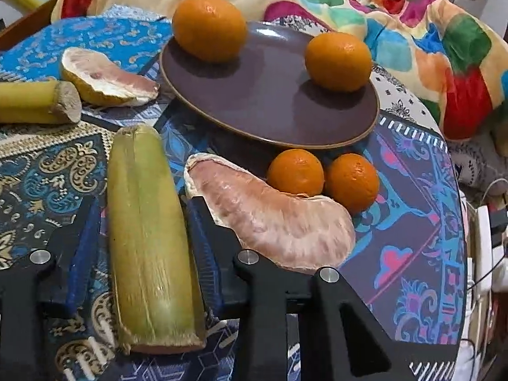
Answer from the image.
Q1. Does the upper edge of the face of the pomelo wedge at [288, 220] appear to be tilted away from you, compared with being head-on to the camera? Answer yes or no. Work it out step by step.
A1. Normal (right, down, forward): [0.34, -0.59, -0.74]
Result: yes

